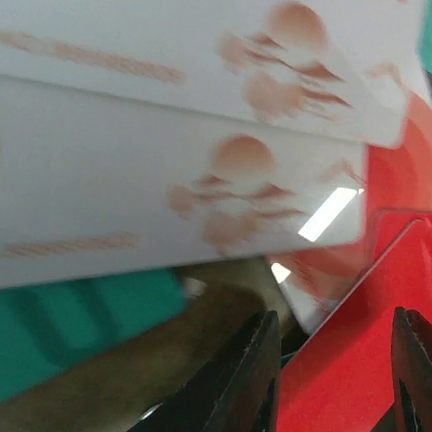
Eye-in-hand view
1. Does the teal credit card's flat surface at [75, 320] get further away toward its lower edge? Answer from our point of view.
Yes
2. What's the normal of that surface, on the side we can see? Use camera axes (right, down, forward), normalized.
[0.19, 0.28, -0.94]
